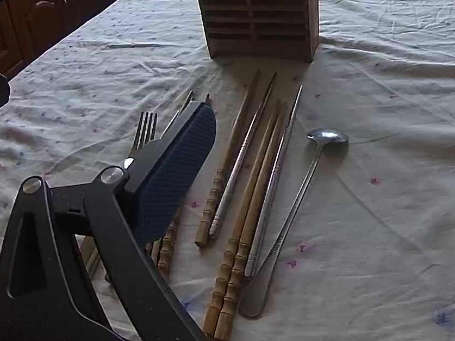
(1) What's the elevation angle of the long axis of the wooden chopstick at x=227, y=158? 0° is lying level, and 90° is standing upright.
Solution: 1°
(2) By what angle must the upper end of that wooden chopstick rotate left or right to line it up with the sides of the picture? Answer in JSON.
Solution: {"turn": "left", "degrees": 19}
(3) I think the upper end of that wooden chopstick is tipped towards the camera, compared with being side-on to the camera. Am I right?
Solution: nope
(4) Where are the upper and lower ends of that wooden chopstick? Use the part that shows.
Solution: x=260, y=70 and x=198, y=246
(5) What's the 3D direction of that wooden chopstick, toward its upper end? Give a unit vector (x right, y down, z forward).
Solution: x=0.30, y=-0.82, z=0.49
